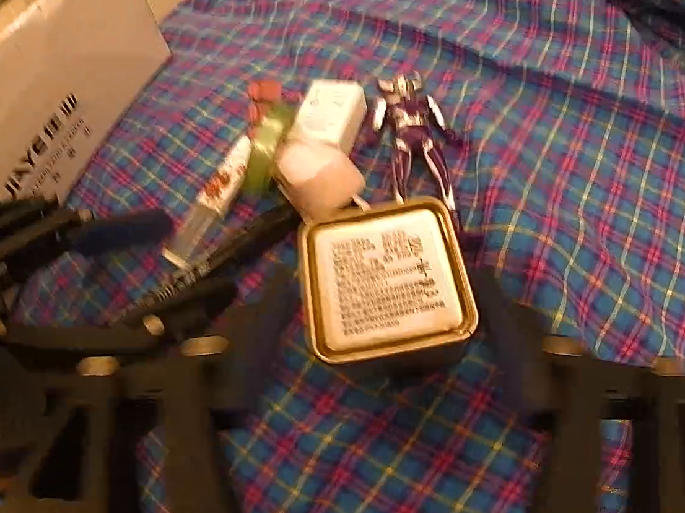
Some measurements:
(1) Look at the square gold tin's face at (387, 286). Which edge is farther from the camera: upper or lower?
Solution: the upper edge
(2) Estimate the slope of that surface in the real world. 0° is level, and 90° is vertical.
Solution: 4°
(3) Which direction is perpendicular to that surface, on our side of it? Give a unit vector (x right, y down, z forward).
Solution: (-0.19, -0.36, -0.92)
